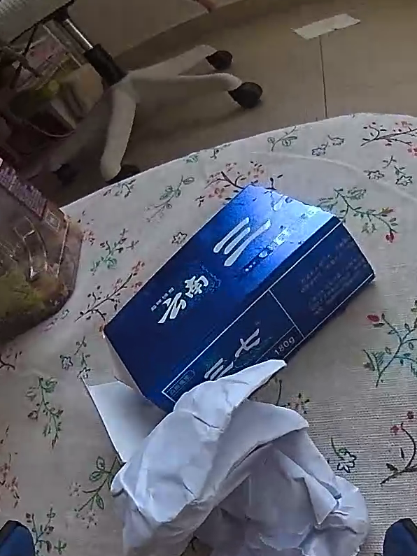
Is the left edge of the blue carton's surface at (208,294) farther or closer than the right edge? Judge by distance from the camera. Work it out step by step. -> Normal (right, down, forward): [-0.49, -0.57, -0.66]
Result: farther
